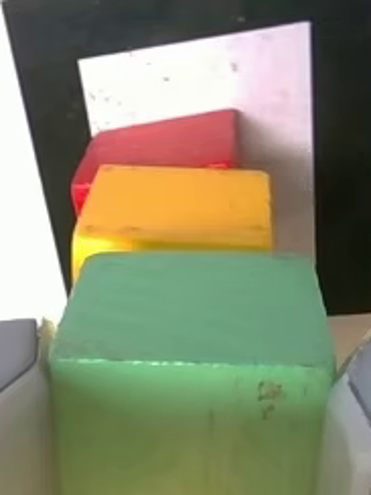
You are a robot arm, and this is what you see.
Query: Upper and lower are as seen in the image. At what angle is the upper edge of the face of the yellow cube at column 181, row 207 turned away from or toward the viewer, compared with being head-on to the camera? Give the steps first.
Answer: Normal (right, down, forward): (0.03, -0.87, -0.48)
Result: away from the viewer by 64°
